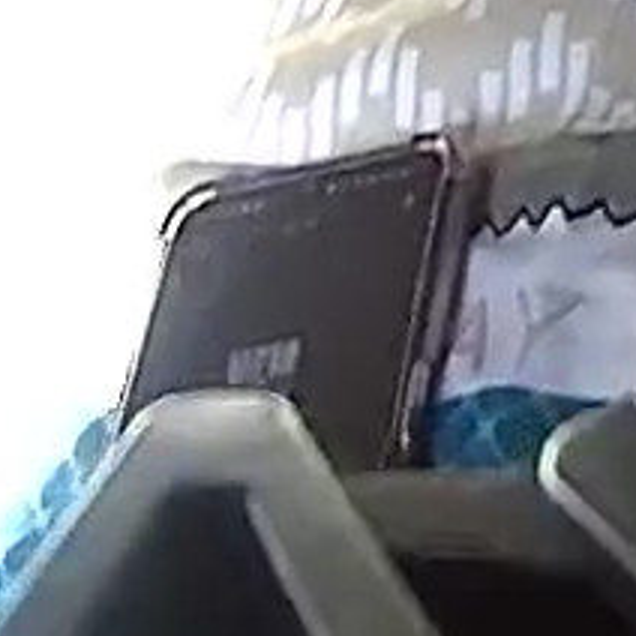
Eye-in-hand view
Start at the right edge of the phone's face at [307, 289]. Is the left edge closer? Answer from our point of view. no
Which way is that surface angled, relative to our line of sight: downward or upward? upward
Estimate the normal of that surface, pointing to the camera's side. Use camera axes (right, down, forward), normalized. x=-0.50, y=-0.64, z=-0.59
